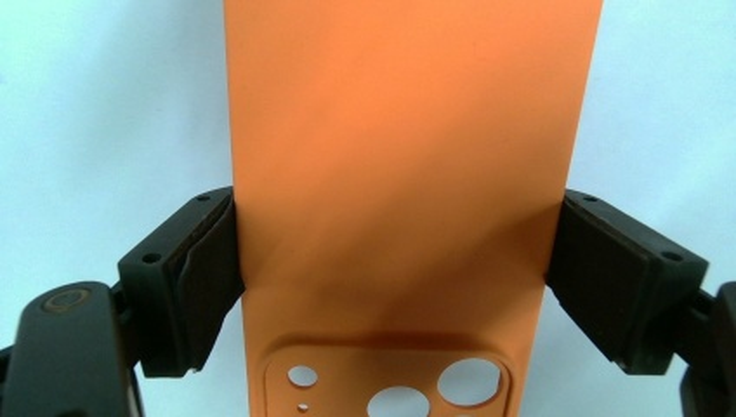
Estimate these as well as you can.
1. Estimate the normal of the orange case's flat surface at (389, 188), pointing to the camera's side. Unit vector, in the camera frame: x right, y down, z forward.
[0.00, 0.30, -0.95]
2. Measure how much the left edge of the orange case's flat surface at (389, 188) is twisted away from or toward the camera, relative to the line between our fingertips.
0°
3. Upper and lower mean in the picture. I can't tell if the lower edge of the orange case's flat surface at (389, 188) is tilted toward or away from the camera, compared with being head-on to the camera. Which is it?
Away
